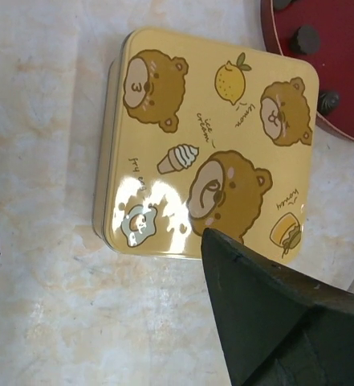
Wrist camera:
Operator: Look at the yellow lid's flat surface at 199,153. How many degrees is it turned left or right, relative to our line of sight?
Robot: 28° right
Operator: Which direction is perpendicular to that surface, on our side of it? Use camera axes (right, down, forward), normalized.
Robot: (0.41, 0.03, -0.91)
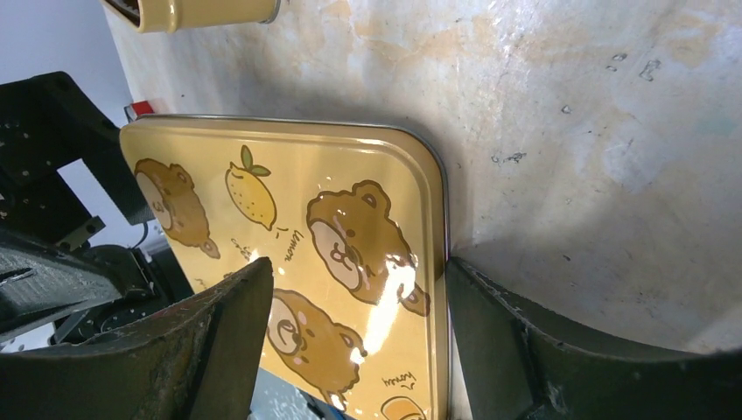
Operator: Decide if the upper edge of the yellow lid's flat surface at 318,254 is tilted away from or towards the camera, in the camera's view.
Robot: Towards the camera
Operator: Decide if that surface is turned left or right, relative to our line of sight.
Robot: Left
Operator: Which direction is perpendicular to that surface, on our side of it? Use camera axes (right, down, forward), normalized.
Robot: (-0.49, 0.47, -0.73)
